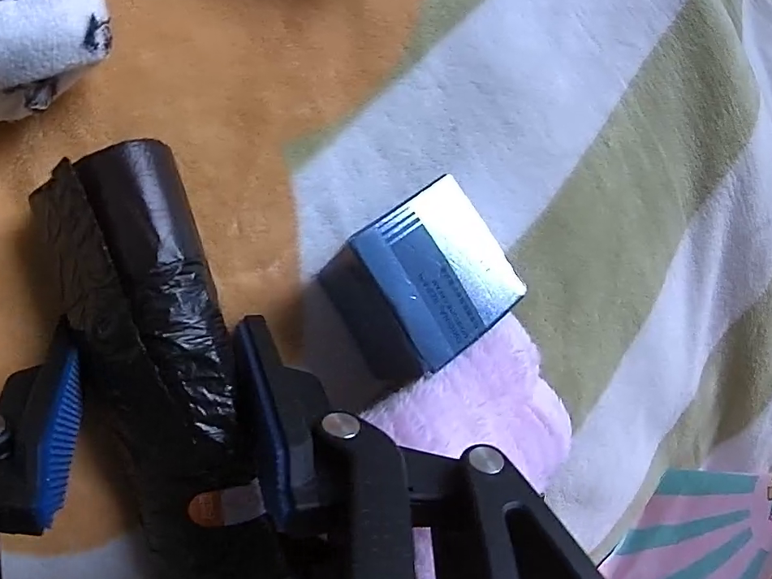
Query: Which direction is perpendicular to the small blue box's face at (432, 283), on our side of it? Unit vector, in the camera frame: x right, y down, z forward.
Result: [0.34, -0.17, -0.92]
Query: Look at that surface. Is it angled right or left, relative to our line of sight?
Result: Right
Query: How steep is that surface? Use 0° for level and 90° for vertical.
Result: 12 degrees
